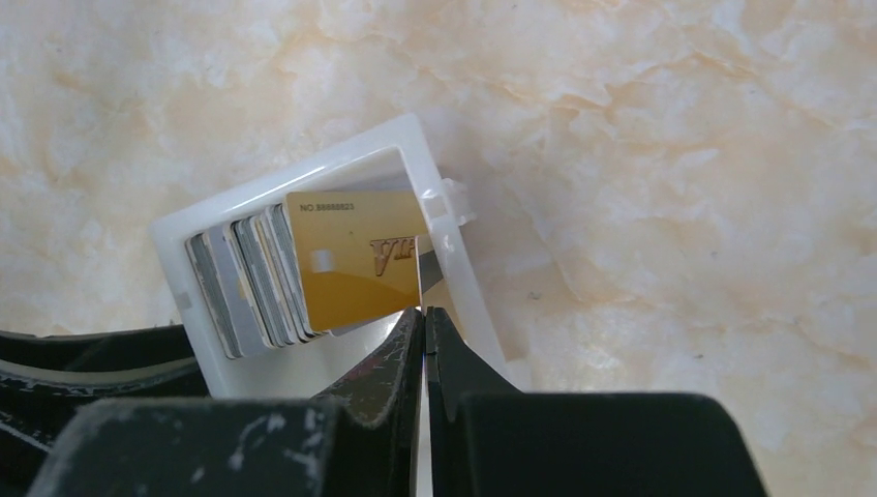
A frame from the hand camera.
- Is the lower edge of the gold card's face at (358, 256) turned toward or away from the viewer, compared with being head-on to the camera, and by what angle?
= Toward the viewer by 5°
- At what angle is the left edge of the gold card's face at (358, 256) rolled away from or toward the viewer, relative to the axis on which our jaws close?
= Toward the viewer by 28°
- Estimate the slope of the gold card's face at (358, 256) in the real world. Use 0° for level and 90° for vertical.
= 40°
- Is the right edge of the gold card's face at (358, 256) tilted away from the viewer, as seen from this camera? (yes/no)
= Yes
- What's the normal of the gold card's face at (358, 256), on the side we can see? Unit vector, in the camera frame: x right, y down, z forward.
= x=0.48, y=-0.10, z=-0.87
